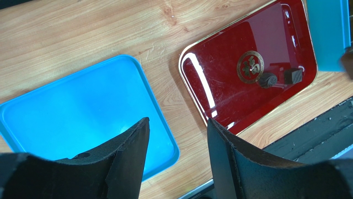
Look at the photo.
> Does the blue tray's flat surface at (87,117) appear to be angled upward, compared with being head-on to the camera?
No
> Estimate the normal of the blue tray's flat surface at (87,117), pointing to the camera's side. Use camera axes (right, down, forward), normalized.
[0.27, 0.18, -0.95]
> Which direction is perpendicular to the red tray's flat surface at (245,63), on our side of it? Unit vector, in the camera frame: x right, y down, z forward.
[0.26, 0.18, -0.95]
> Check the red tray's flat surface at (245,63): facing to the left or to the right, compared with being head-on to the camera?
Right
